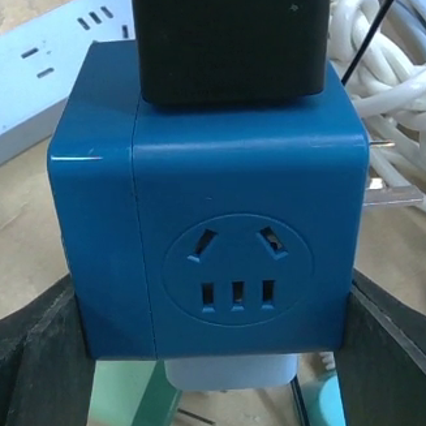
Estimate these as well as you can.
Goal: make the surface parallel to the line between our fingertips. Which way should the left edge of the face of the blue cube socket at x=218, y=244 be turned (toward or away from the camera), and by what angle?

turn it 2 degrees away from the camera

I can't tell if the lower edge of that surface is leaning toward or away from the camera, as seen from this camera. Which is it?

away from the camera

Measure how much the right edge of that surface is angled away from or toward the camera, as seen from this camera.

2 degrees away from the camera

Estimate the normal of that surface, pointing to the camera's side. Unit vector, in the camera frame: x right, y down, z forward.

(0.02, 0.56, -0.83)

